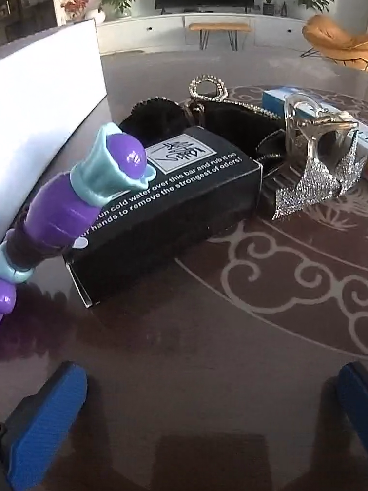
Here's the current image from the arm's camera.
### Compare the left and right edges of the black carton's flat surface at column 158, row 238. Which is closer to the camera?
Left.

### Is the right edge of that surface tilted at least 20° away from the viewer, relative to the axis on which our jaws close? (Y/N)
Y

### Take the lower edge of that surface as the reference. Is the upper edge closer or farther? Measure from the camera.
Closer.

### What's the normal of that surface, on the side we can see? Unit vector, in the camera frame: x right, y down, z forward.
[0.53, 0.59, -0.61]

